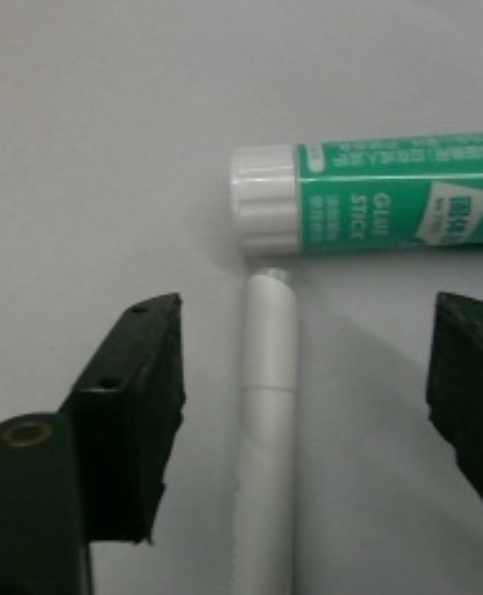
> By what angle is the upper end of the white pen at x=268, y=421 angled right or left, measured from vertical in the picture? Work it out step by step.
Ends: upper x=273, y=268; lower x=262, y=594
Result: 2 degrees right
